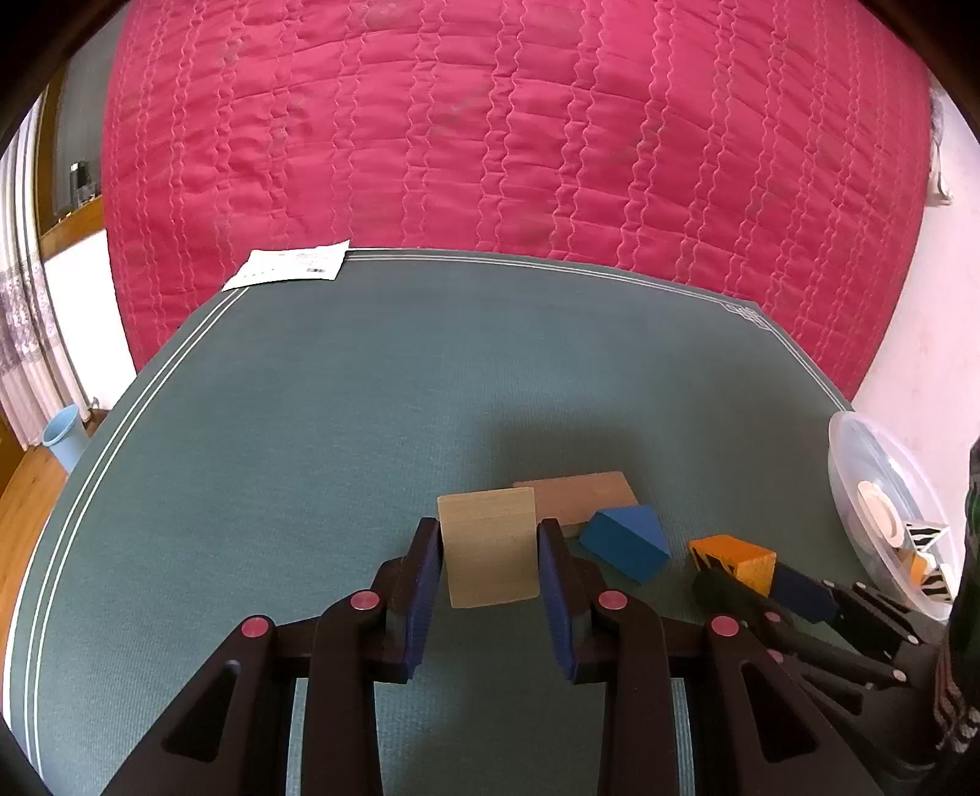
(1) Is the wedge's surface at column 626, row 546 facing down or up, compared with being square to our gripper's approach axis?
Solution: down
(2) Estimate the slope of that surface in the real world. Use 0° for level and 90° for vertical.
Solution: 85 deg
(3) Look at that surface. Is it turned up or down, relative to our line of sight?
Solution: down
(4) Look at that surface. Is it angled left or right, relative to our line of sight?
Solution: left
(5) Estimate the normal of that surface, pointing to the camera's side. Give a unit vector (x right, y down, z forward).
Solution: (-0.57, 0.41, -0.71)
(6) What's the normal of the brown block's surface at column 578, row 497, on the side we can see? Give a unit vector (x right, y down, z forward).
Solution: (0.10, -0.77, -0.63)
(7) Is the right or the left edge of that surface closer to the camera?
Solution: left
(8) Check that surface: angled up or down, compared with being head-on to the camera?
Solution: up
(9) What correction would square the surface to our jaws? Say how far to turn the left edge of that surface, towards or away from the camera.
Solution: turn it away from the camera by 5 deg
